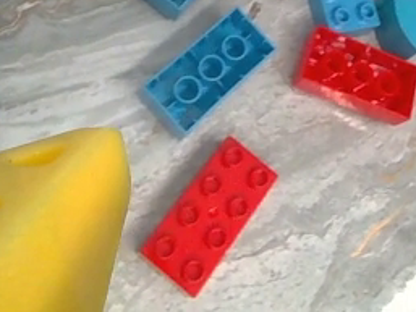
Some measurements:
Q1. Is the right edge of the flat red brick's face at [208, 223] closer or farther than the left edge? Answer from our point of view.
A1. farther

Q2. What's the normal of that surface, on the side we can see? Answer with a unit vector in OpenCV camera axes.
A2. [0.20, -0.13, -0.97]

